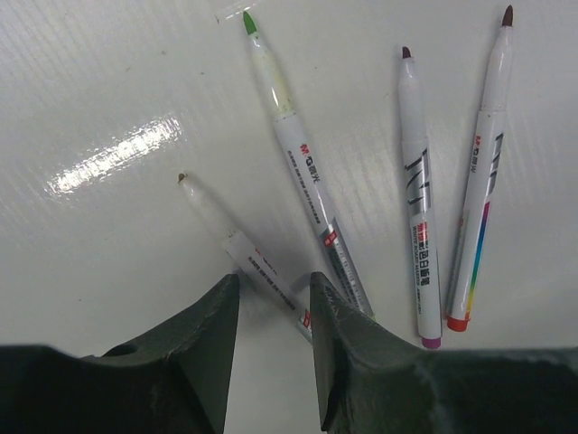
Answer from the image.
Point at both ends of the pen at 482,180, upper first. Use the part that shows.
511,5 and 456,331

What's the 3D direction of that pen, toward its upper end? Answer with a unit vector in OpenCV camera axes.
[0.01, -0.96, -0.29]

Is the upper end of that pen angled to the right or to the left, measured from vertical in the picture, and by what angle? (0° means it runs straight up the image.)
right by 10°

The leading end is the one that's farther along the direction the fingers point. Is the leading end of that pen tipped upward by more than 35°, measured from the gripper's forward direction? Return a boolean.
true

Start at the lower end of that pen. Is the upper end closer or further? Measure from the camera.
closer

